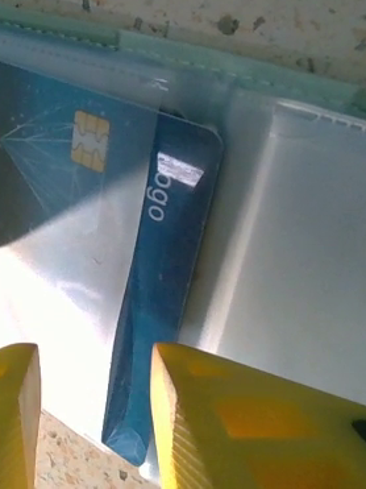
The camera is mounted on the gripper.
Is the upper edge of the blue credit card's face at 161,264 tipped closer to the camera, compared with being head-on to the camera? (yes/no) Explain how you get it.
Normal (right, down, forward): (-0.45, 0.37, -0.81)
Result: Yes.
